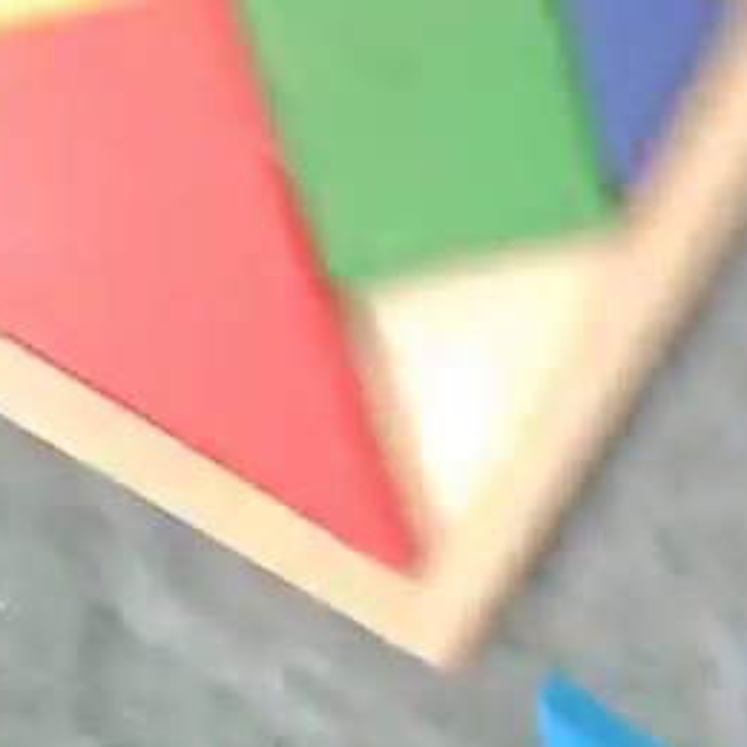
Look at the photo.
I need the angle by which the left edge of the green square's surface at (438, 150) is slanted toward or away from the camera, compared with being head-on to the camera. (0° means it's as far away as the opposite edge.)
5° away
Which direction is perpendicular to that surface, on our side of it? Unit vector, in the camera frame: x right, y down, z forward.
x=-0.13, y=0.18, z=-0.98
